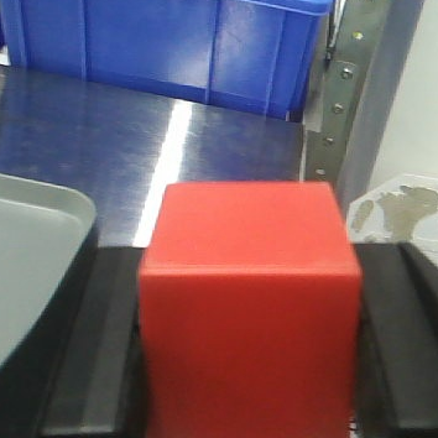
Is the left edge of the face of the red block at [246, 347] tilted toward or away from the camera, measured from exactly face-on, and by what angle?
5° toward
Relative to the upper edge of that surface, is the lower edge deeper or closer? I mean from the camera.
deeper
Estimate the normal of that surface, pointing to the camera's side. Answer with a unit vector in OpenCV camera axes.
x=0.02, y=0.54, z=-0.84
